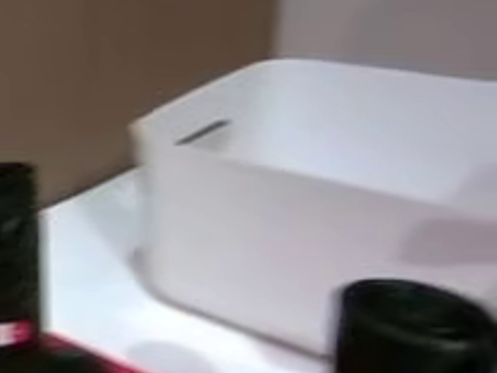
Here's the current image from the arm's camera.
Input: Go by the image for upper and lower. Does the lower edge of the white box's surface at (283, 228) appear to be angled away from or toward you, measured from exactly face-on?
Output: away from me
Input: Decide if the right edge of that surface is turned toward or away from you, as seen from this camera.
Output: toward me
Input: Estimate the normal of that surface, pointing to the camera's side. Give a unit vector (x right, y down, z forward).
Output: x=-0.48, y=0.40, z=-0.78
